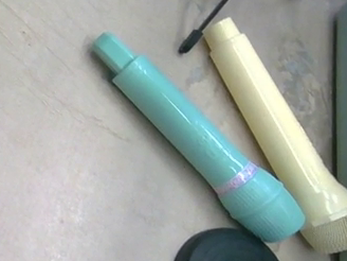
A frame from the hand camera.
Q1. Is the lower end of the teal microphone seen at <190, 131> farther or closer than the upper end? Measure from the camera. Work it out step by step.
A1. Ends: lower <291, 235>; upper <98, 37>
Axis, upper to lower (right, down, forward): (0.66, 0.74, 0.11)
Result: Farther

